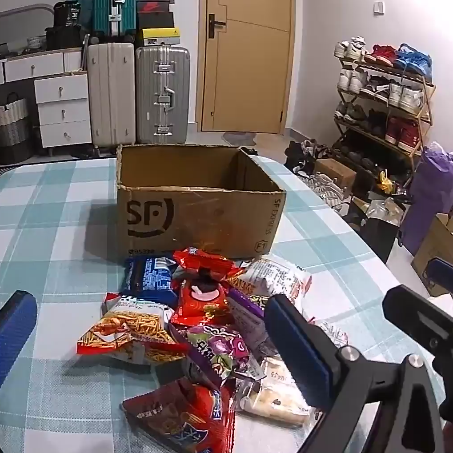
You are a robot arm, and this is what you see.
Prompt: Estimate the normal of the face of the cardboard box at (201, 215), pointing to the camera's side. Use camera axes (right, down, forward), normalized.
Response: (0.25, 0.57, -0.78)

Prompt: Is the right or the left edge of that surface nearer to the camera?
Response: the left edge

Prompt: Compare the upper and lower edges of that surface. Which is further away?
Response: the lower edge

